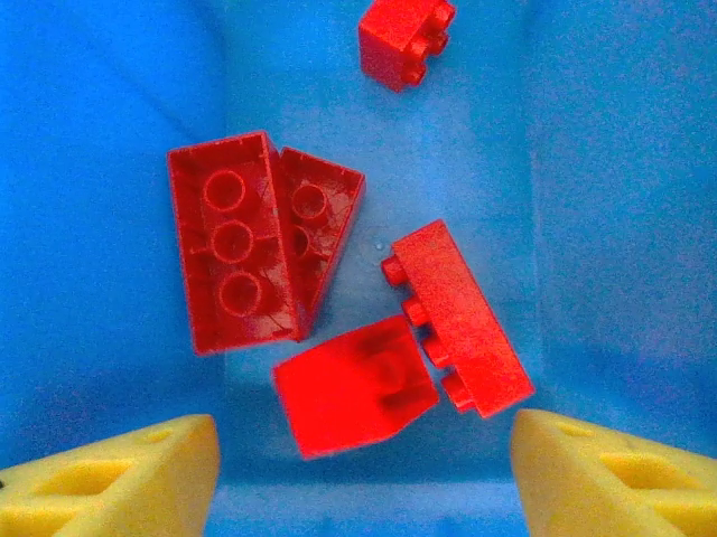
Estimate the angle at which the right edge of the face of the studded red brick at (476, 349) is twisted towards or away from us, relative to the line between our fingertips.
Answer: Towards by 2°
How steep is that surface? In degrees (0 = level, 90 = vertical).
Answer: 1°
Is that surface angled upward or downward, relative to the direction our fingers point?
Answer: Up
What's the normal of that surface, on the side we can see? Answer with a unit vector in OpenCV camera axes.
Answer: (-0.04, -0.08, -1.00)
